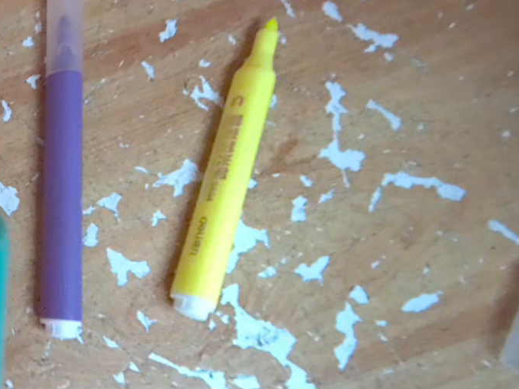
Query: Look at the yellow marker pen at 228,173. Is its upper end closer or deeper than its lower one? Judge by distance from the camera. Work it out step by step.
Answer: Ends: upper 269,19; lower 189,317
Axis, lower to upper (right, down, forward): [0.21, -0.90, 0.37]
Result: Deeper
